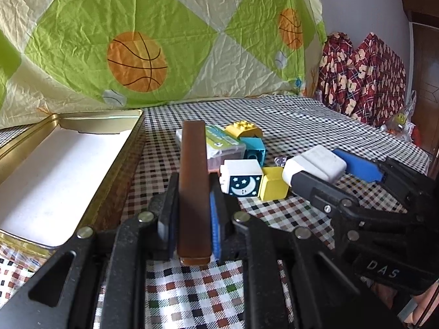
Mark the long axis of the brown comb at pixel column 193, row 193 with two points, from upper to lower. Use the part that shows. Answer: column 194, row 120 and column 193, row 265
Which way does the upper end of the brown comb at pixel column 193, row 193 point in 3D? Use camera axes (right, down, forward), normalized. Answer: (-0.07, -0.84, 0.54)
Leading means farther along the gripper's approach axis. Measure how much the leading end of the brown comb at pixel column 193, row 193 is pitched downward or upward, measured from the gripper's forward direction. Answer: Up by 31 degrees.
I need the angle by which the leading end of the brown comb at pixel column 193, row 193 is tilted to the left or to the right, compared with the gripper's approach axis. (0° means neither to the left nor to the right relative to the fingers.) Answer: Right by 1 degree.
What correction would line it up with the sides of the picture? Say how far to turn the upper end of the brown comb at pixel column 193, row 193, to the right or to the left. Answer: 0 degrees.
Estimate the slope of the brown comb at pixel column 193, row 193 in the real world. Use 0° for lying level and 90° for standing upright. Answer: 25 degrees.
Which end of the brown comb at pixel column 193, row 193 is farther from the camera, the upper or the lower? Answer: Upper.
